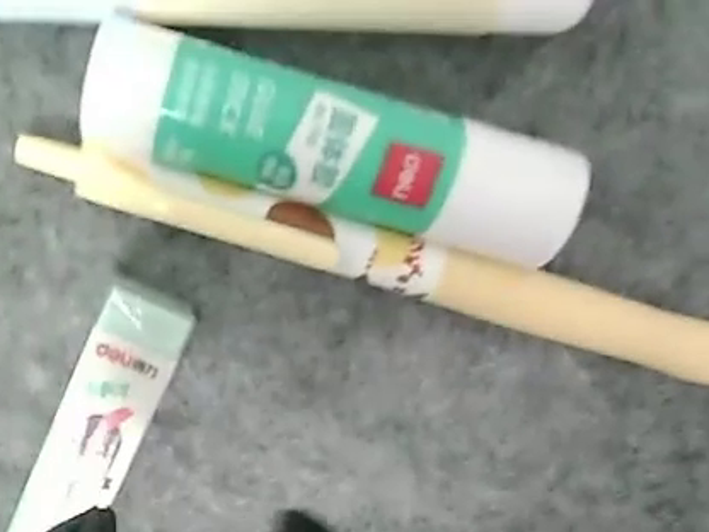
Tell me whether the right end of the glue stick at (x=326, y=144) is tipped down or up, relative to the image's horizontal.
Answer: down
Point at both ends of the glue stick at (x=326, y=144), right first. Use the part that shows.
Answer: (x=578, y=222) and (x=87, y=70)
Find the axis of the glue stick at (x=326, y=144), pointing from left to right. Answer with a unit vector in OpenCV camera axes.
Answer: (0.94, 0.31, 0.17)
